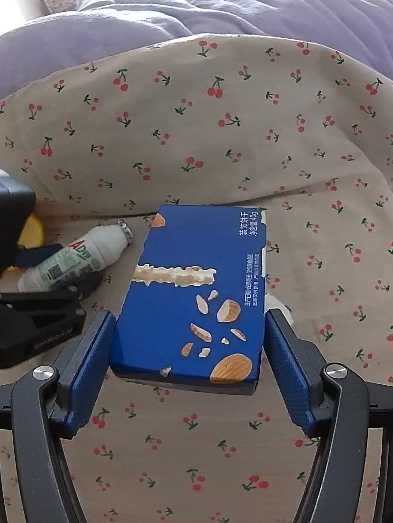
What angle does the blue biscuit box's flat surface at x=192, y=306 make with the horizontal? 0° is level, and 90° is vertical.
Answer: 14 degrees.
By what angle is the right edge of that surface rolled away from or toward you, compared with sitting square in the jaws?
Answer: Toward me by 6 degrees.
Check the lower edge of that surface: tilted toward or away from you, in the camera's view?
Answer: Toward me.
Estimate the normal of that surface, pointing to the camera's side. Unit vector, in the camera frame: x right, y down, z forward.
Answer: x=-0.09, y=-0.62, z=-0.78
